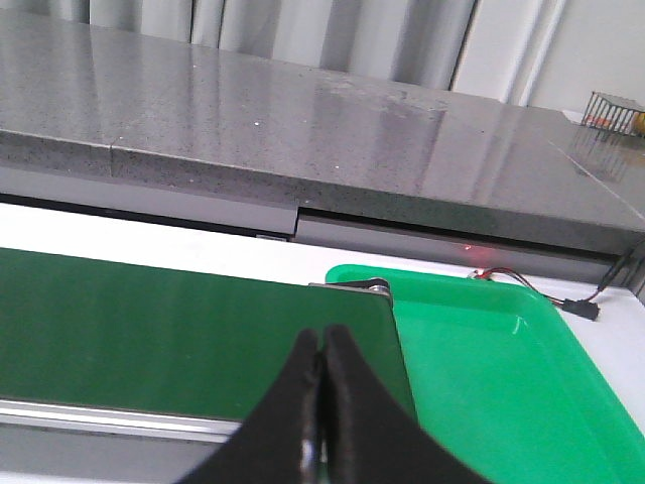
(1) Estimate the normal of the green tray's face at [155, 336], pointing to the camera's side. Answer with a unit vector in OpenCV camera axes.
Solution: [0.19, -0.83, -0.53]
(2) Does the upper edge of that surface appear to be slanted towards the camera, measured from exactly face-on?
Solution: no
